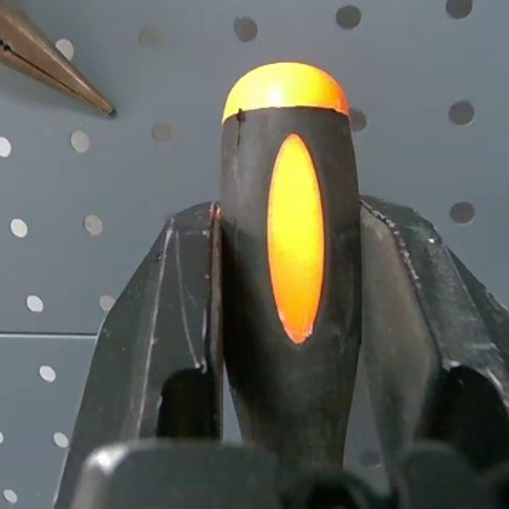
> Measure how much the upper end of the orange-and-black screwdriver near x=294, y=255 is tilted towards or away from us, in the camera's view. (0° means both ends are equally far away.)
Away from us by 2 deg
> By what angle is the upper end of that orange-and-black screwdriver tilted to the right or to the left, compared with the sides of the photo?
To the left by 2 deg
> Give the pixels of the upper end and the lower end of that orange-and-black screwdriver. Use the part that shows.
x=286, y=63 and x=302, y=467
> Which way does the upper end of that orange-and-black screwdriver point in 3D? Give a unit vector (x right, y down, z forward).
(-0.03, -1.00, 0.03)
